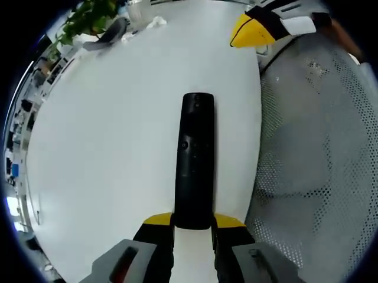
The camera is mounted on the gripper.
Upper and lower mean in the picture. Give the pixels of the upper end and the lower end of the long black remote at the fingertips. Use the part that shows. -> <199, 92> and <193, 229>
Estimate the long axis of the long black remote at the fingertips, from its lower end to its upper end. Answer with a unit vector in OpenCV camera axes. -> x=0.06, y=-0.97, z=0.25
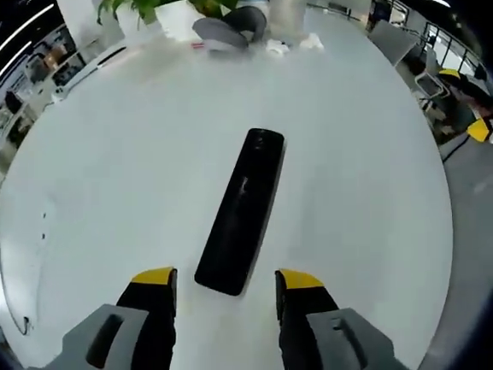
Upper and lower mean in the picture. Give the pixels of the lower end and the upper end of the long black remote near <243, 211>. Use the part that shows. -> <217, 291> and <266, 129>
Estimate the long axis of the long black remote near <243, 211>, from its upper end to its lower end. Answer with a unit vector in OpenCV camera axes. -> x=-0.26, y=0.88, z=-0.39
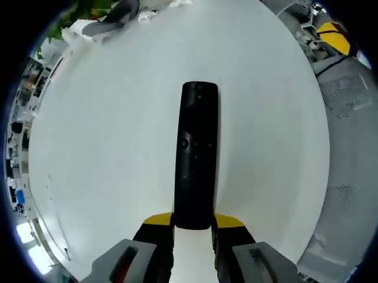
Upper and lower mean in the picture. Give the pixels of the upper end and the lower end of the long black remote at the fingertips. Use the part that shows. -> <200, 81> and <193, 229>
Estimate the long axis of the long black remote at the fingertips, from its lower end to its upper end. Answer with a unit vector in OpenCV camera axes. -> x=0.05, y=-0.99, z=0.11
